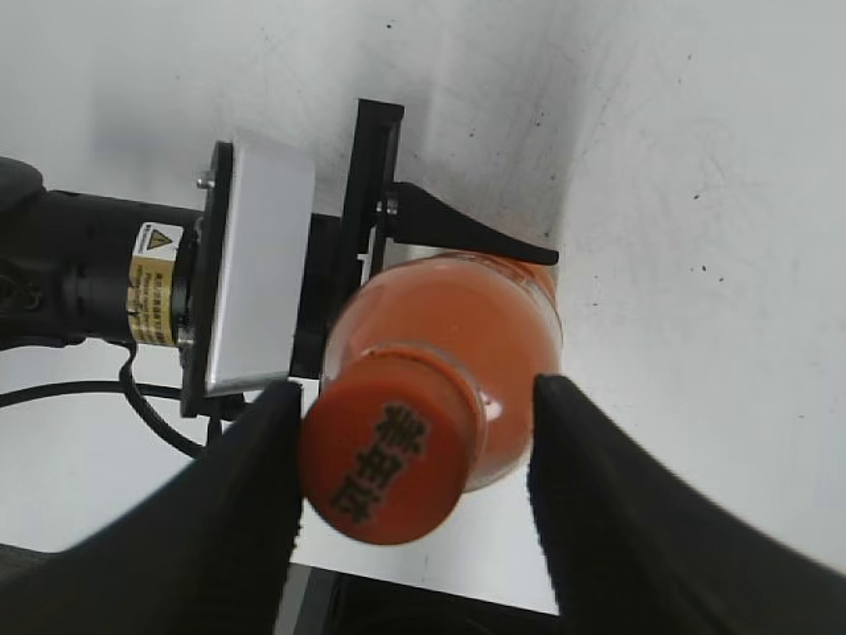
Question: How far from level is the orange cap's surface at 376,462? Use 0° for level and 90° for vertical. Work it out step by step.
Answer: Normal (right, down, forward): x=-0.11, y=0.02, z=-0.99
Up: x=-0.15, y=0.15, z=-0.98
Result: 8°

